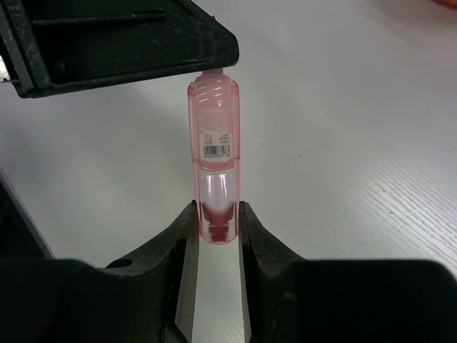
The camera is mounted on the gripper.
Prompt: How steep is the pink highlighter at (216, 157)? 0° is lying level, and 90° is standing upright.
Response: 12 degrees.

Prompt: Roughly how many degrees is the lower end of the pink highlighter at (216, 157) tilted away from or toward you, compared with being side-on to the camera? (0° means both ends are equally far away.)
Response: Toward me by 4 degrees.

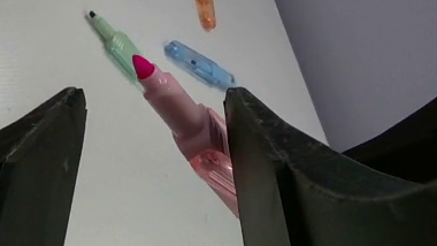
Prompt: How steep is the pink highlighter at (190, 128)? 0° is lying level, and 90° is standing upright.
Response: 9 degrees.

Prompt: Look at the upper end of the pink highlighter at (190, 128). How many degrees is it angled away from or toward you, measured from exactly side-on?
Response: Toward me by 36 degrees.

